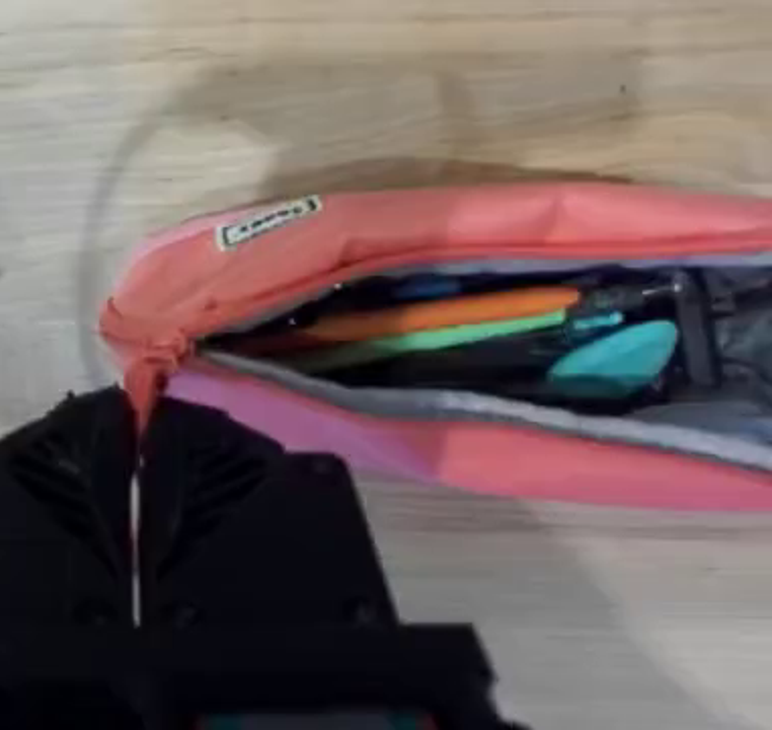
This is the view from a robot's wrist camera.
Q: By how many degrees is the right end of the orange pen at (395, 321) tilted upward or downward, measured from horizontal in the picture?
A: 9° up
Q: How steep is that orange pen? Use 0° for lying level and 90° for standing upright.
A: 5°
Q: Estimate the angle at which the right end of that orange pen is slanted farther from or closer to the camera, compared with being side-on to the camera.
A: 4° farther
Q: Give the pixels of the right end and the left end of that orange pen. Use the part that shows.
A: (579, 291) and (236, 347)
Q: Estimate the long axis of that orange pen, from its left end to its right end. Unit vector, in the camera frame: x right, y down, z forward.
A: (0.99, -0.16, 0.04)
